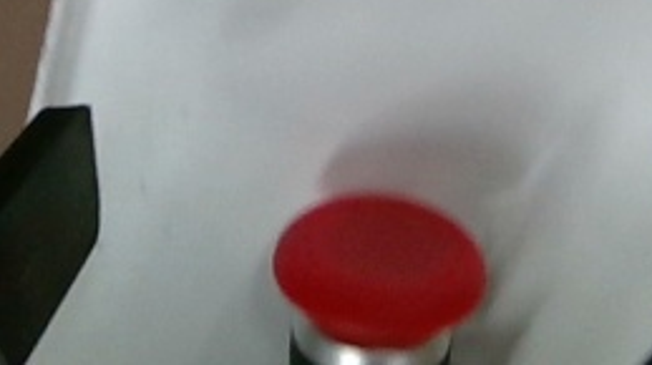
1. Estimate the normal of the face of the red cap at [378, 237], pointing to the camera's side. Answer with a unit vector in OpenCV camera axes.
x=0.10, y=-0.50, z=-0.86
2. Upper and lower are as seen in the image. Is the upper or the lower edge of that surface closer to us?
the lower edge
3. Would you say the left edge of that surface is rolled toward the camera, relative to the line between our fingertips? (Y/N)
Y
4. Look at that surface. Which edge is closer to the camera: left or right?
the left edge
